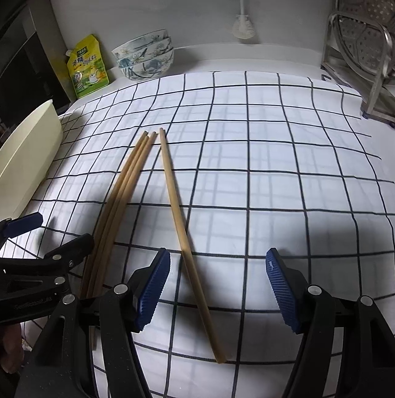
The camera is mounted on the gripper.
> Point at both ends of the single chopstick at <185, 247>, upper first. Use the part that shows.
<160, 128> and <221, 363>
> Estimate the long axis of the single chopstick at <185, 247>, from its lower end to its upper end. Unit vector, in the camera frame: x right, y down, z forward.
x=-0.24, y=-0.81, z=0.53
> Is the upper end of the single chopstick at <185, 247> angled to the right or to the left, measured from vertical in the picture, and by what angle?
14 degrees left
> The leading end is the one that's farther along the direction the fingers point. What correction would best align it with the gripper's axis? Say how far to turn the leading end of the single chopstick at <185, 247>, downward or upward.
turn it 46 degrees down
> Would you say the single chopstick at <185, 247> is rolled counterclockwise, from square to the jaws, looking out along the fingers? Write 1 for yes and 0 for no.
1
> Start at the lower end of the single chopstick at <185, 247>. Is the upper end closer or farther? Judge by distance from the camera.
farther
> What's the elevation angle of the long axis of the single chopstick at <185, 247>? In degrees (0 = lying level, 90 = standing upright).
1 degree
